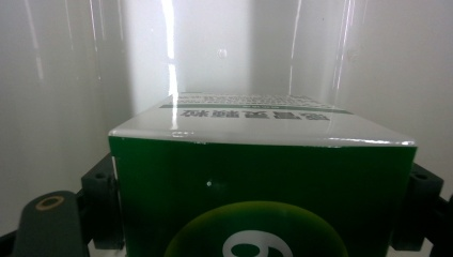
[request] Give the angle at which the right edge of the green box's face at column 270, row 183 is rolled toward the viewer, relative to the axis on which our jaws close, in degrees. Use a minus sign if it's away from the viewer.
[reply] 2
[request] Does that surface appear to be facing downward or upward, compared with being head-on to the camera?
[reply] down
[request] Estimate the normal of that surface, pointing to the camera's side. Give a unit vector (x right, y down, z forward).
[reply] (-0.02, 0.22, -0.98)
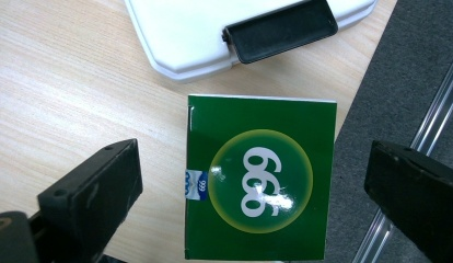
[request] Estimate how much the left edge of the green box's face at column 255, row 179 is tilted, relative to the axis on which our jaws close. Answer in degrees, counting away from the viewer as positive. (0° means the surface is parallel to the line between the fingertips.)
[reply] -2
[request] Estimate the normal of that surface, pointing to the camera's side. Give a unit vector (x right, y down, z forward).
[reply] (0.02, 0.09, -1.00)
